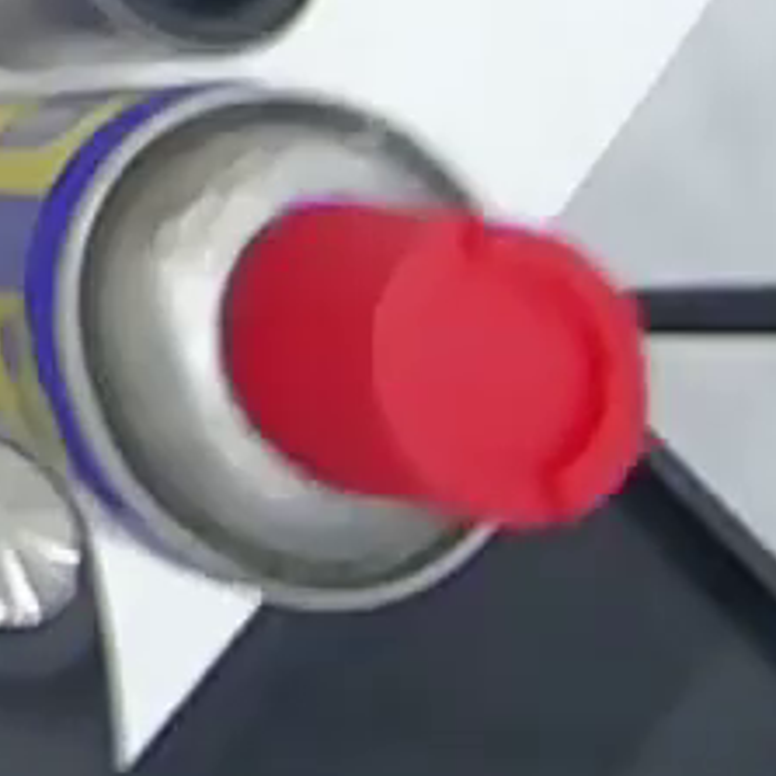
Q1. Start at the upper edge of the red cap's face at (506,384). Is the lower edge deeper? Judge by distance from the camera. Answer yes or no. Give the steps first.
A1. Normal (right, down, forward): x=0.50, y=0.17, z=-0.85
Result: Yes

